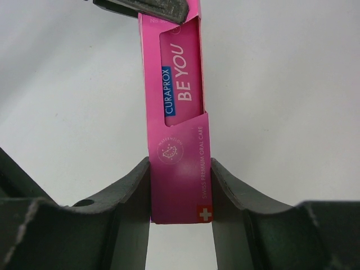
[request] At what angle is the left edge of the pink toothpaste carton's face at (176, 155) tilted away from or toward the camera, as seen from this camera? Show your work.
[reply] Normal (right, down, forward): [0.02, -0.14, -0.99]
Result: 0°
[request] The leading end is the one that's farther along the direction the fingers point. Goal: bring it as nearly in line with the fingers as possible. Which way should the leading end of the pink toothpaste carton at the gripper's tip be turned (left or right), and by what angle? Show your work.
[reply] Ends: upper (169, 1); lower (182, 224)
Axis, lower to upper (right, down, forward): [-0.06, -0.98, 0.17]
Fingers: [0.01, -0.77, 0.64]
Result: turn it right by 4°
